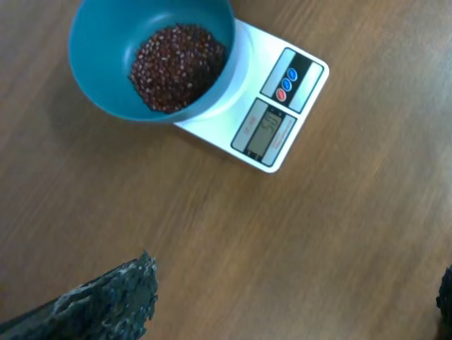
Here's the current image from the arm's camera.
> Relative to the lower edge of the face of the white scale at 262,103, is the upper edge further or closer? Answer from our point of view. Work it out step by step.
Normal (right, down, forward): [-0.19, -0.09, -0.98]
Result: further
